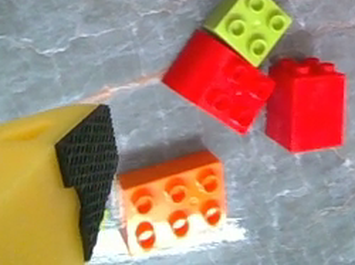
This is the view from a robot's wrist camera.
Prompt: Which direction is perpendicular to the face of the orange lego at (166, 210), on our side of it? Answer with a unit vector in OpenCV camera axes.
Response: x=0.29, y=0.23, z=-0.93

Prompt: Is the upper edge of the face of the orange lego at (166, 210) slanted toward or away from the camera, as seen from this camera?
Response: toward

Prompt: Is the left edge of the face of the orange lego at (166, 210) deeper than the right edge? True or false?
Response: false

